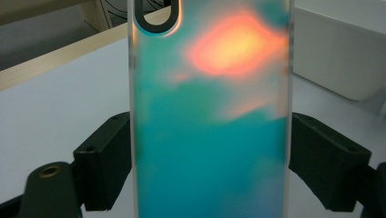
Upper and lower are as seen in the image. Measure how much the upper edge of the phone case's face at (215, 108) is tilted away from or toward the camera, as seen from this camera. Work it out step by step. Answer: Normal (right, down, forward): [0.00, 0.07, -1.00]
Result: 4 deg toward
